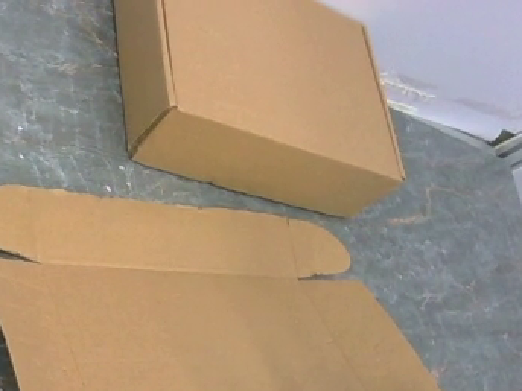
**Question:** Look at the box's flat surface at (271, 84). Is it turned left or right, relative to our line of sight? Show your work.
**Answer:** Normal (right, down, forward): (0.66, -0.47, -0.59)
Result: Right

